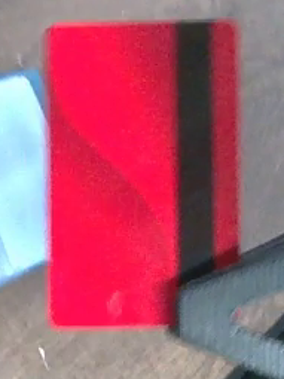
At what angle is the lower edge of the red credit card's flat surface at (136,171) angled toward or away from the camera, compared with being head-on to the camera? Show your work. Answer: Normal (right, down, forward): x=0.25, y=-0.06, z=-0.97
Result: toward by 5 deg
